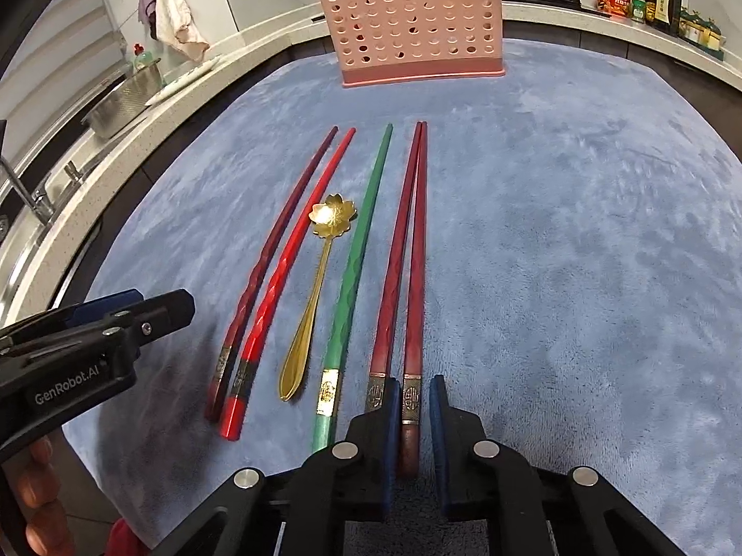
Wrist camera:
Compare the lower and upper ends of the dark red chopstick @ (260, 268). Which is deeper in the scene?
the upper end
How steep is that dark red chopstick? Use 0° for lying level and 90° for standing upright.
0 degrees
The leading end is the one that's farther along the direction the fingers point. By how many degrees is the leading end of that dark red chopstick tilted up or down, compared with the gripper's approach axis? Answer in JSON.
{"direction": "up", "degrees": 47}
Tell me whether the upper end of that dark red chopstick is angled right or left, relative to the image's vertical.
right
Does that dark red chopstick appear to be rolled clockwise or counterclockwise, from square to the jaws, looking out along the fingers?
clockwise
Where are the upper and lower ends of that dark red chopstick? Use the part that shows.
(336, 126) and (210, 421)
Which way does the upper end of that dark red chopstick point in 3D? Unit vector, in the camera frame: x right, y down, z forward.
(0.20, -0.82, 0.53)
